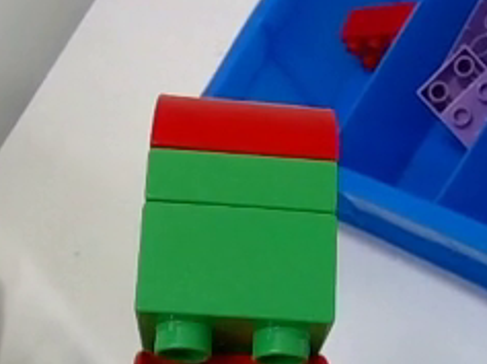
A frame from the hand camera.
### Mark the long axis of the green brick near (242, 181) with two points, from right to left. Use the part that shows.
(337, 189) and (147, 173)

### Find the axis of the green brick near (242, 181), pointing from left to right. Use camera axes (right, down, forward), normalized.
x=1.00, y=0.08, z=-0.01

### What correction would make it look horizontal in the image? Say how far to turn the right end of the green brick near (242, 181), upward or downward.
turn it up by 5°

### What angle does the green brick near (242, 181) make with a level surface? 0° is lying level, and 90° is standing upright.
41°

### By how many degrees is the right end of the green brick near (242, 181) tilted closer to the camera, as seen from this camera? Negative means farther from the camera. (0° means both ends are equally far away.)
0

